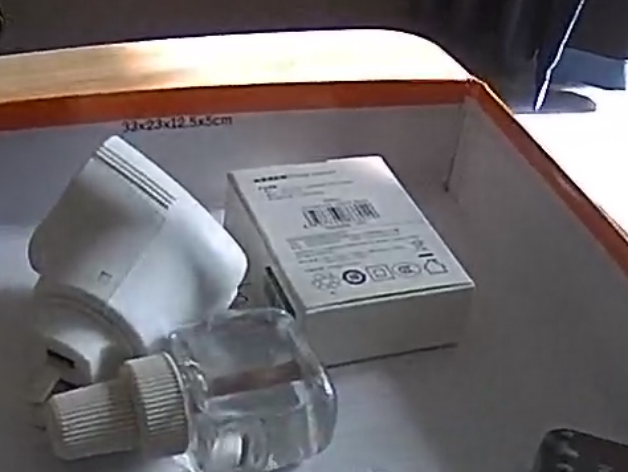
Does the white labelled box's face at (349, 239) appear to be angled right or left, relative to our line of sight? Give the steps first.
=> Normal (right, down, forward): x=0.12, y=-0.80, z=-0.59
Result: right
